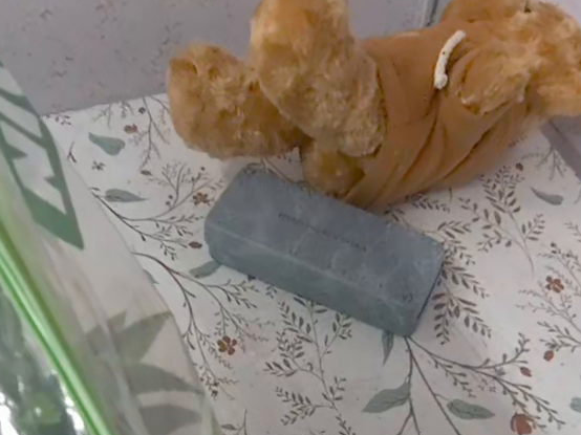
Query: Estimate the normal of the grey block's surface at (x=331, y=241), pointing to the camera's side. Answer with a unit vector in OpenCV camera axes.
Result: (0.06, -0.73, -0.68)
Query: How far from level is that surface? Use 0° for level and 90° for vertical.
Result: 3 degrees
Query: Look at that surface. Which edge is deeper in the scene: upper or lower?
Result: upper
